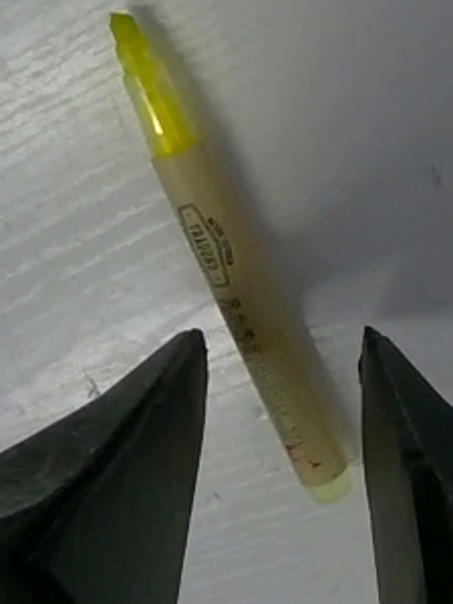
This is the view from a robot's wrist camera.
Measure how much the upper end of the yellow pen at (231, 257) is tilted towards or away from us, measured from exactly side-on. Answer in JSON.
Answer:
{"direction": "towards", "degrees": 19}
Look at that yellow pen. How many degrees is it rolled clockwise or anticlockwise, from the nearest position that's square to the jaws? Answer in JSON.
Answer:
{"direction": "anticlockwise", "degrees": 25}
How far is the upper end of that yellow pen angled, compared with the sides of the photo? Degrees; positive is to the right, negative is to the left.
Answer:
-25
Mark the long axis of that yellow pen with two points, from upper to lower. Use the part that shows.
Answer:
(116, 15) and (344, 494)
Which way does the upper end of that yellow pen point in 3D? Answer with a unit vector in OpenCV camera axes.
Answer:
[-0.41, -0.84, -0.34]
